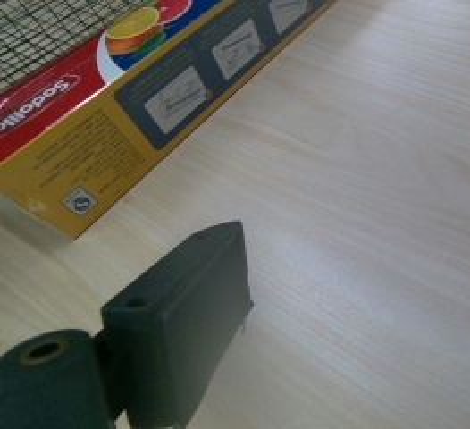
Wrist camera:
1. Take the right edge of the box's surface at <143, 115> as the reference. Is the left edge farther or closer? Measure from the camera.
closer
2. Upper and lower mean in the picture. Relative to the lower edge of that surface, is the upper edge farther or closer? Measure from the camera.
closer
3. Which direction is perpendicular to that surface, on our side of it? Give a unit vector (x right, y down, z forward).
x=0.67, y=0.33, z=-0.67
